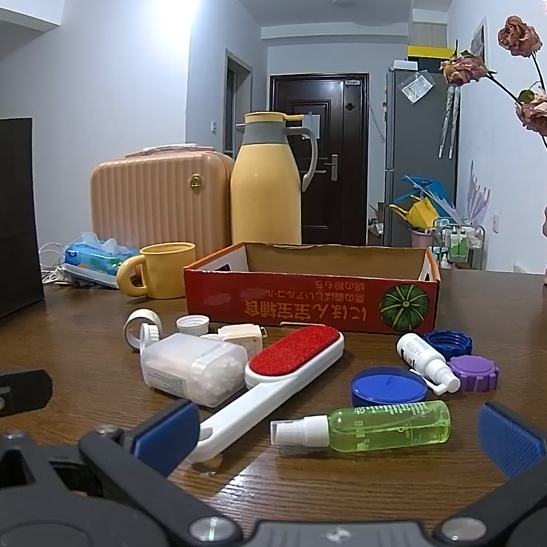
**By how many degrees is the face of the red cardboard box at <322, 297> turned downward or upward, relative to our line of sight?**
down by 20°

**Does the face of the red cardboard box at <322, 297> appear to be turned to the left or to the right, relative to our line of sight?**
left

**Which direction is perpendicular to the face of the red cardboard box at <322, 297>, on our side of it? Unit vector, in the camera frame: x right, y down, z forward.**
x=-0.29, y=0.28, z=-0.92

